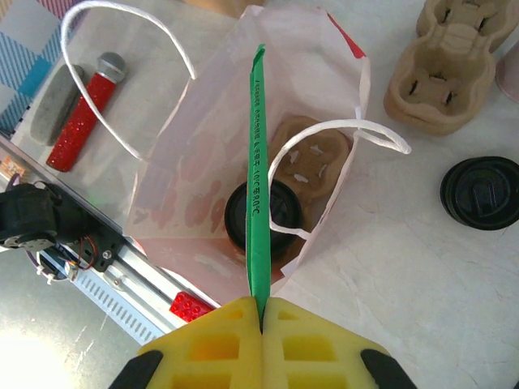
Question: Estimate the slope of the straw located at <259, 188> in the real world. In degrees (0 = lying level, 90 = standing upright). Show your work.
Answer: Ends: lower <260, 328>; upper <258, 44>
Axis, upper to lower (right, down, forward): x=0.01, y=0.69, z=-0.72
Up: x=-0.23, y=-0.14, z=-0.96
Result: 37°

